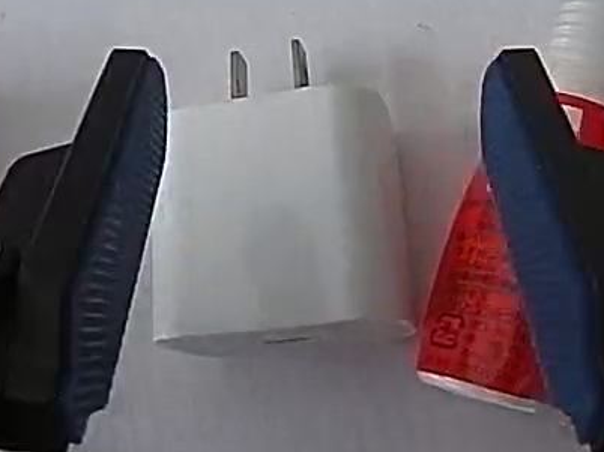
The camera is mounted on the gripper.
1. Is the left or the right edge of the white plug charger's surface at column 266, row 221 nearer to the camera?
the right edge
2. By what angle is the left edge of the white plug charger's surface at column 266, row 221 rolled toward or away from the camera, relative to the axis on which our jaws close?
away from the camera by 14 degrees
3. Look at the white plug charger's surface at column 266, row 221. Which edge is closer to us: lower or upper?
the lower edge
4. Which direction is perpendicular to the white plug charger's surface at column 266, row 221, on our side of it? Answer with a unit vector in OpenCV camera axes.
[-0.25, -0.24, -0.94]
